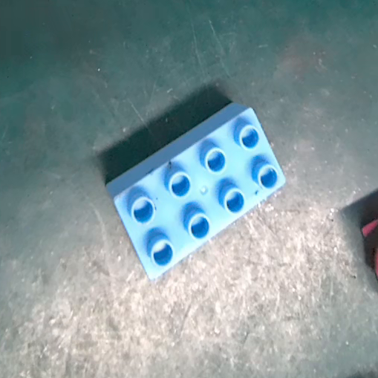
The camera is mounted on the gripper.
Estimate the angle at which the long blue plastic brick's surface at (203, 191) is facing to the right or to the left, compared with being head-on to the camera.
18° to the right

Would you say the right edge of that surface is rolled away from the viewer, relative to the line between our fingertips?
yes

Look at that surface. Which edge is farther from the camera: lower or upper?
the lower edge

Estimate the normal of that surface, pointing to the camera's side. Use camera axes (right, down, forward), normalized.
x=0.28, y=0.19, z=-0.94

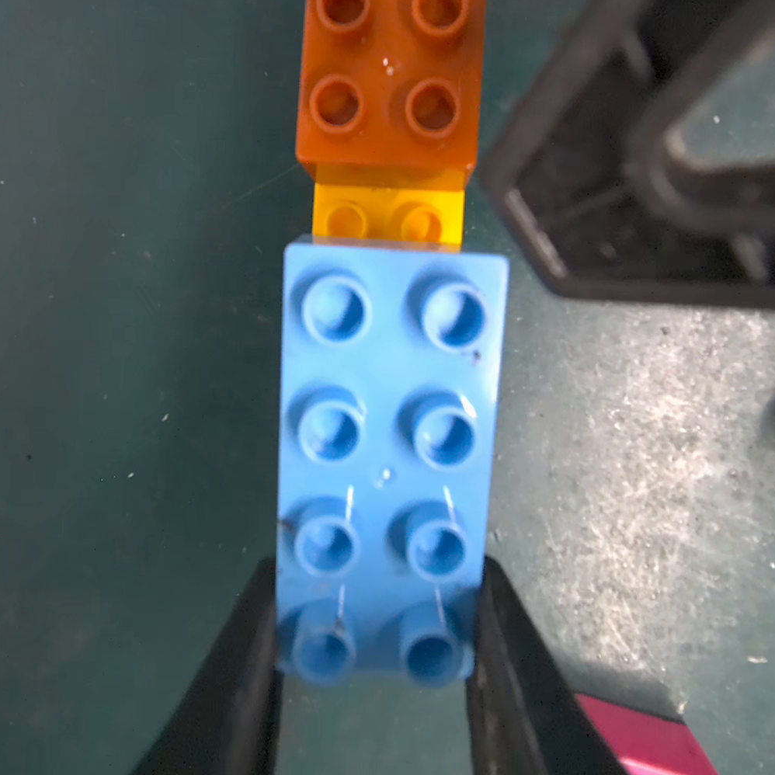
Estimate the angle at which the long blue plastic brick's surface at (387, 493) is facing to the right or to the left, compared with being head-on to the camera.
2° to the right

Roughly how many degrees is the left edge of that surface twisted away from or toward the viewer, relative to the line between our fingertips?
1° toward the viewer

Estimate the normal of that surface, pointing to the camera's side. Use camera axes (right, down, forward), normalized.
x=0.03, y=0.26, z=-0.97

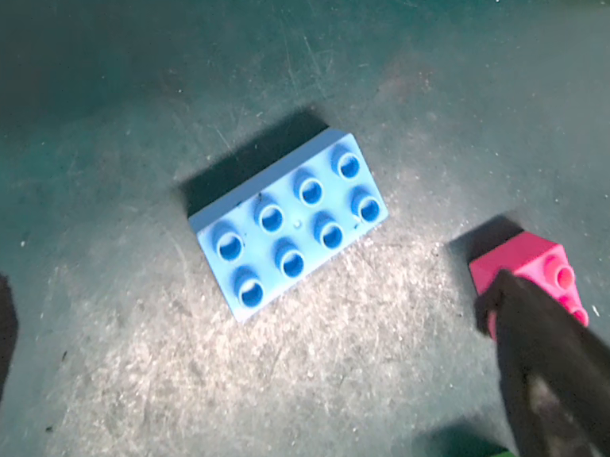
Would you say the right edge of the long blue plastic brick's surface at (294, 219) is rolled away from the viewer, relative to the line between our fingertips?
yes

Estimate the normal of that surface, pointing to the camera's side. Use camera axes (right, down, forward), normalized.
x=0.36, y=0.26, z=-0.90

